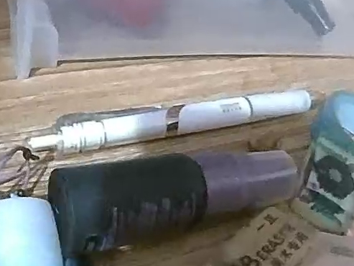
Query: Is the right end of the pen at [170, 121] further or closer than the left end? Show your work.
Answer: Ends: right [311, 97]; left [27, 147]
Axis, left to right (right, down, forward): (0.88, -0.16, 0.46)
Result: Further.
